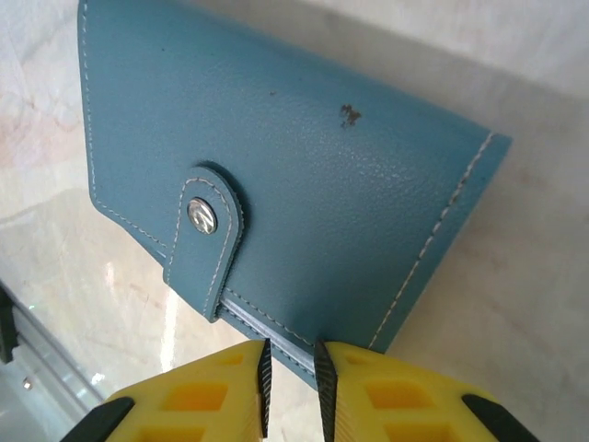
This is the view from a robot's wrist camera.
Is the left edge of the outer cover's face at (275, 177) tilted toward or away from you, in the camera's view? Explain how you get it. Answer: Normal (right, down, forward): [-0.55, 0.35, -0.76]
Result: Away from me.
